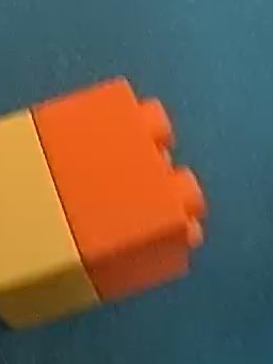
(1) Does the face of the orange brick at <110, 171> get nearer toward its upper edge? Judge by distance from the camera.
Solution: no
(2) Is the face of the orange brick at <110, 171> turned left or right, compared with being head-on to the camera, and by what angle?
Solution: 4 degrees left
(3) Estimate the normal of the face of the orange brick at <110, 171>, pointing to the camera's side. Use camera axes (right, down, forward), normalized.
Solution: [-0.04, -0.38, -0.92]
